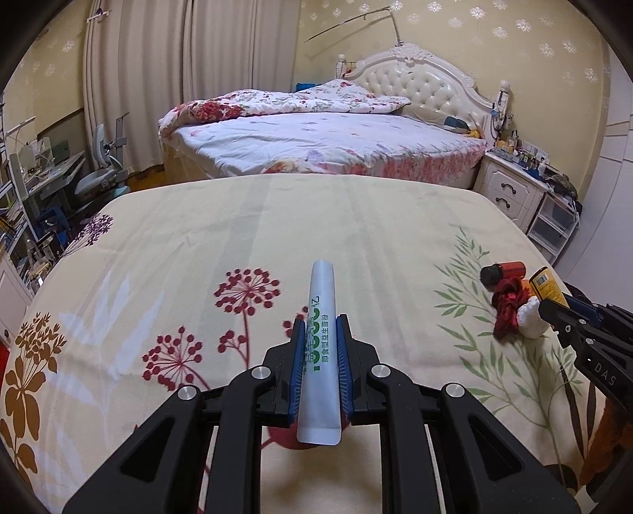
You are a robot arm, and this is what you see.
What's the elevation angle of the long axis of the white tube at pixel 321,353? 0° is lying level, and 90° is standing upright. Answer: 5 degrees.
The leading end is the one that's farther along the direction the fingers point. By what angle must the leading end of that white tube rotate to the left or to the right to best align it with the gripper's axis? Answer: Turn it 2 degrees to the left.
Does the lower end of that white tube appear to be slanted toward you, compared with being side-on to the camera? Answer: Yes.
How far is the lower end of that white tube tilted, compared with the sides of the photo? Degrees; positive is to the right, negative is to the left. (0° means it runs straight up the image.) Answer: -1
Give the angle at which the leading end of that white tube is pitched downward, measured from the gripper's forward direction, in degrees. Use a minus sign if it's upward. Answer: -32
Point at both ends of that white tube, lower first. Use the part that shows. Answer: 319,444 and 322,260
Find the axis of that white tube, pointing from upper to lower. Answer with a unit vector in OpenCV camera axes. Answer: x=-0.03, y=0.71, z=-0.71
